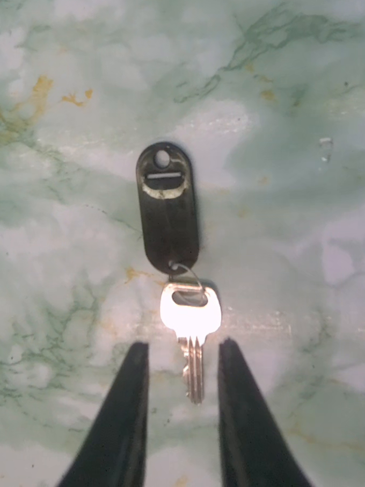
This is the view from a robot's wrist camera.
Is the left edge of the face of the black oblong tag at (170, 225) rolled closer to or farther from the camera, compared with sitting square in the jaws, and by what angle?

14° farther from the camera

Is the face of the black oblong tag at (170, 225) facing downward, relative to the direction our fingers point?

no

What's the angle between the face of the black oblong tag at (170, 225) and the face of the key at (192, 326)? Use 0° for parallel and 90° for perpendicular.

2°

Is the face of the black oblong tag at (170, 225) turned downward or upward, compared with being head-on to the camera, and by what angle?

26° downward

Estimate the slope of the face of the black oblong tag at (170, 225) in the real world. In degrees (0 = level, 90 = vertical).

4°

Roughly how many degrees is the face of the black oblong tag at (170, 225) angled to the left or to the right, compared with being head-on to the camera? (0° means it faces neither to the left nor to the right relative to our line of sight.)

16° to the left

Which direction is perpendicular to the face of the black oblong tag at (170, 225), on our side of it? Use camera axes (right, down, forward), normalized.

x=-0.22, y=0.46, z=-0.86

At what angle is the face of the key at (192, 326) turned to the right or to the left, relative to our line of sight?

16° to the left

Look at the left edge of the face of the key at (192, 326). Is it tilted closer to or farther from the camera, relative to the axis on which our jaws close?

farther from the camera

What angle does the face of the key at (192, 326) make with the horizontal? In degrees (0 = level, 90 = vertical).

2°

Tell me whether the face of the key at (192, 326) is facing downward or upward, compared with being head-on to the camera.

downward

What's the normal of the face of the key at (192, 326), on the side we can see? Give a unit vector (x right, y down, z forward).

x=-0.24, y=0.43, z=-0.87

